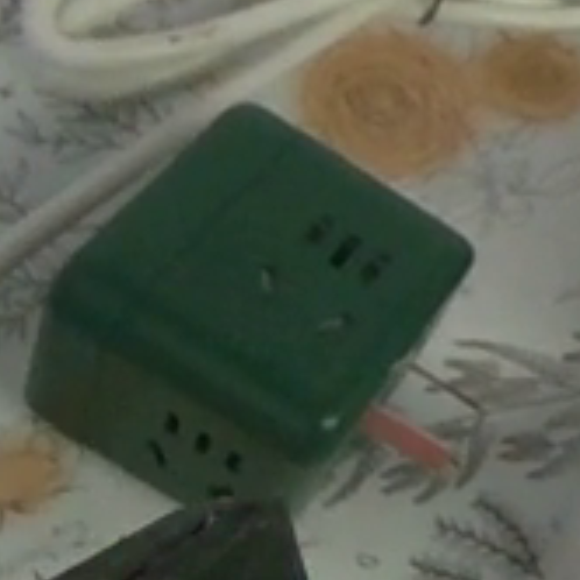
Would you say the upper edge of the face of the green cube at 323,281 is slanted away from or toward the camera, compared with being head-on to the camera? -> Away
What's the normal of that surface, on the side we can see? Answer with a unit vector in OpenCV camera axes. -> x=0.19, y=-0.46, z=-0.87
